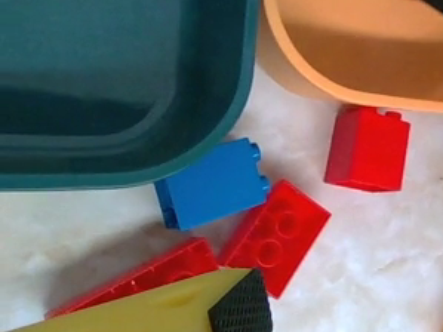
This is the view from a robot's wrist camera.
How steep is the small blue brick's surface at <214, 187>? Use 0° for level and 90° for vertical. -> 1 deg
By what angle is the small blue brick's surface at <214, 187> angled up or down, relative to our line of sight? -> 1 deg up
